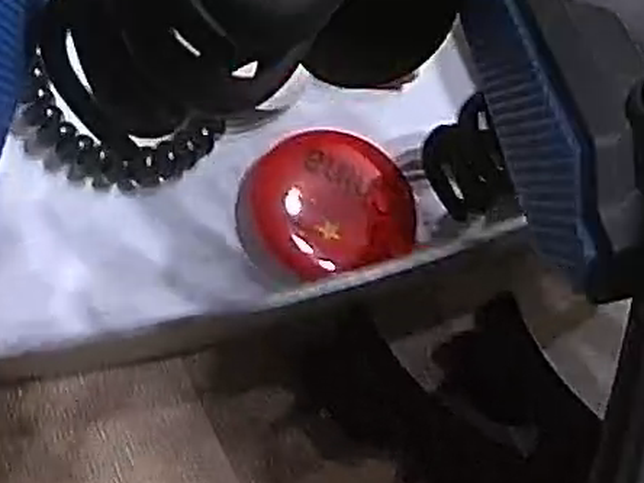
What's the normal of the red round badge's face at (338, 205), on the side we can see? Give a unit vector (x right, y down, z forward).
x=0.35, y=-0.31, z=-0.89
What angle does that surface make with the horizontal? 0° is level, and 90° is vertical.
4 degrees
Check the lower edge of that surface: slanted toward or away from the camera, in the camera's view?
Toward
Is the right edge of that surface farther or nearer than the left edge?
Farther
